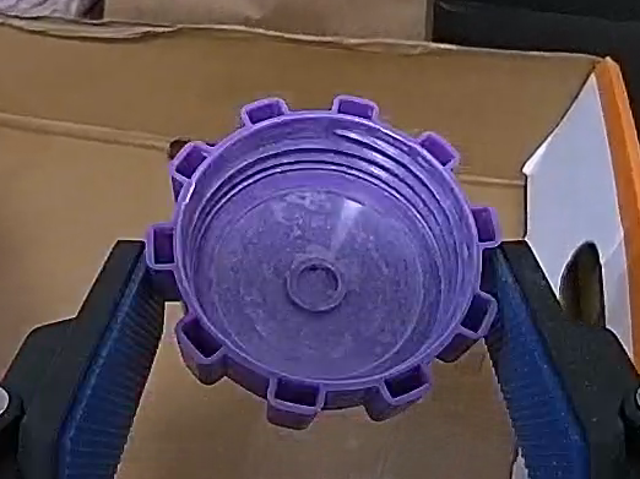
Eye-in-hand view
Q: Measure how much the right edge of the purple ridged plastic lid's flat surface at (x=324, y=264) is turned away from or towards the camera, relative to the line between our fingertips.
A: 1° towards the camera
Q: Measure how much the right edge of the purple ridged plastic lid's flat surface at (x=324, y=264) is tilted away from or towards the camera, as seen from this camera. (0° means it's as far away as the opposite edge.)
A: 1° towards the camera
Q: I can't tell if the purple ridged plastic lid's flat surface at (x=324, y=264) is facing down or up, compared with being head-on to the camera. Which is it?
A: Up
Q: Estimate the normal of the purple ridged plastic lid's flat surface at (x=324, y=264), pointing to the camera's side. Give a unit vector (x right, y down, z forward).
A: [-0.02, -0.35, -0.93]
